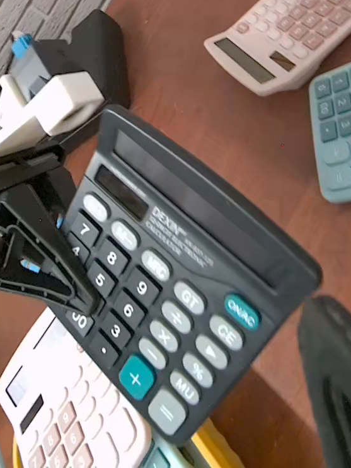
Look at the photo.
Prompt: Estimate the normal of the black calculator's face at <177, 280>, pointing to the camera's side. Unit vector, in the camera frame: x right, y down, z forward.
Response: (-0.50, 0.35, -0.79)

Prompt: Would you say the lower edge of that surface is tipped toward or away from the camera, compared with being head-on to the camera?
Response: away from the camera

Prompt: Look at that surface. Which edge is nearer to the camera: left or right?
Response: the right edge

